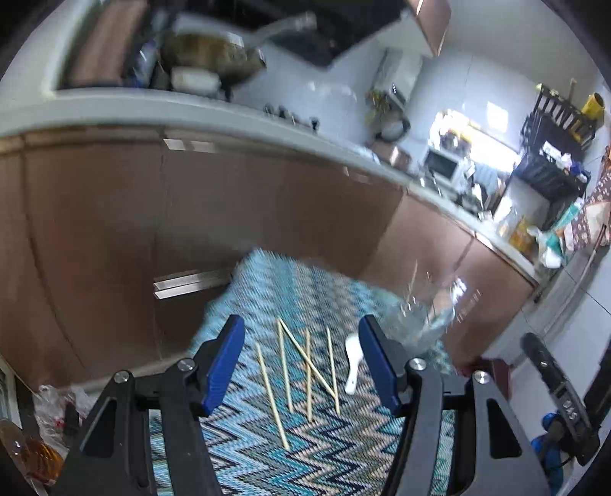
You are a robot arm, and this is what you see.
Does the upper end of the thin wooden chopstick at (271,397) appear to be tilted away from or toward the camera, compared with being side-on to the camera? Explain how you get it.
Ends: upper (256,342); lower (287,450)
Axis, lower to upper (right, down, forward): x=-0.32, y=-0.52, z=0.80
Result: Away
